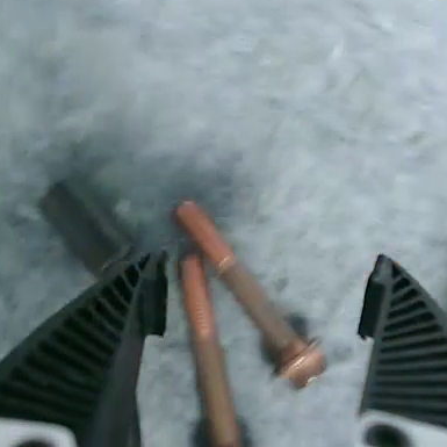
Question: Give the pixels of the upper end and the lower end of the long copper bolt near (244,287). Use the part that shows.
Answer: (182,202) and (311,380)

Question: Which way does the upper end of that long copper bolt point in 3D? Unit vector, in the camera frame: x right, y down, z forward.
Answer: x=-0.59, y=-0.78, z=0.23

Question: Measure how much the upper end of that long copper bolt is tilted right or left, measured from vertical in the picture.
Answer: 36° left

